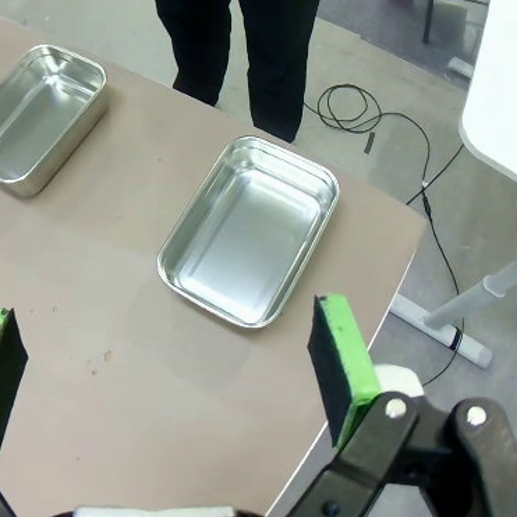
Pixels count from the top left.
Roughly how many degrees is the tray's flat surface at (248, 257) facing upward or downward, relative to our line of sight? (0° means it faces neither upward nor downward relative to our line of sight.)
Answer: Up by 18°.
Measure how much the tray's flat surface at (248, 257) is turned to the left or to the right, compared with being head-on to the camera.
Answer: Right by 4°.
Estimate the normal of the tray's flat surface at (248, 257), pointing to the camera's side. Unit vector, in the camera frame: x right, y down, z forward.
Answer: (0.08, -0.30, -0.95)
